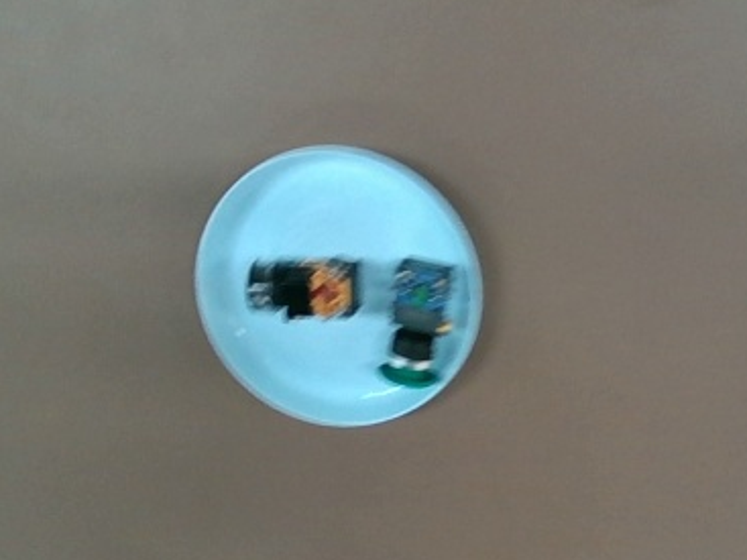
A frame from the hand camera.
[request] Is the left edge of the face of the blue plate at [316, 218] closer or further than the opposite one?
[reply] further
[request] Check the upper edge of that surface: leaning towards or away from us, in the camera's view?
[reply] towards
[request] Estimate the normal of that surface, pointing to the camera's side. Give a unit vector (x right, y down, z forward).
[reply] [-0.26, 0.23, -0.94]
